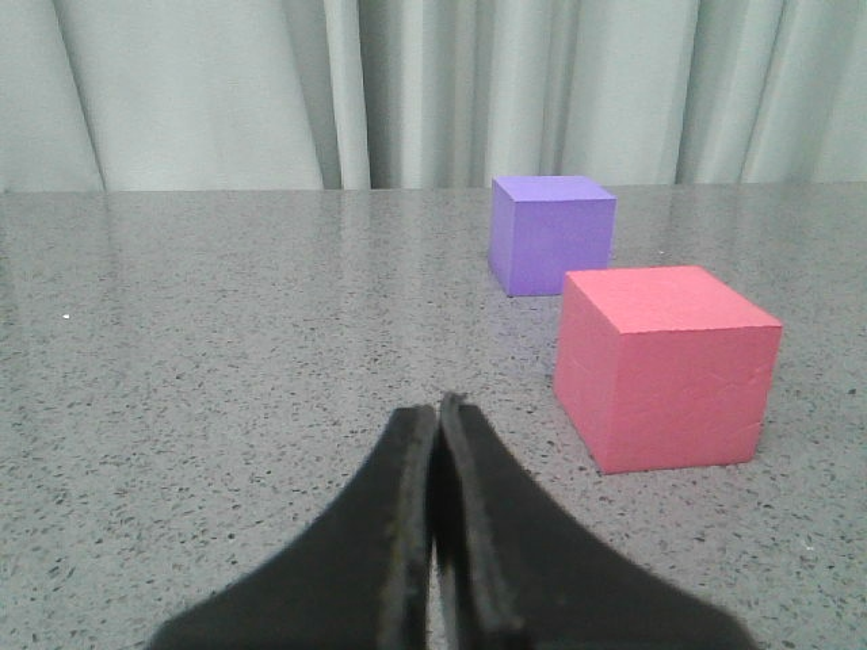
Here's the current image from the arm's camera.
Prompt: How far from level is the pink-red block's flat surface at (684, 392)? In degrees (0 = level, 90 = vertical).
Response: 89 degrees

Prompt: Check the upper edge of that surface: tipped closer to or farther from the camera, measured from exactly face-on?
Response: Closer

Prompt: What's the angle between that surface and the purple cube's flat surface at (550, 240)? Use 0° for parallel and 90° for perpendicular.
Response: 1 degree

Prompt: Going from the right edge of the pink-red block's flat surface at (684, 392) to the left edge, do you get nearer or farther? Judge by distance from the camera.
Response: Nearer

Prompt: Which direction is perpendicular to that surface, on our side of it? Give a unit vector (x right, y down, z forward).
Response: (0.11, 0.43, -0.90)

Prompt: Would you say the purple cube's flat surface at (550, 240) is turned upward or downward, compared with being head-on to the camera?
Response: Down

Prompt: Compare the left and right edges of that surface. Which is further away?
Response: Right

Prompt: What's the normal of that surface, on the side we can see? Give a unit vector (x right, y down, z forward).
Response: (0.11, 0.43, -0.90)

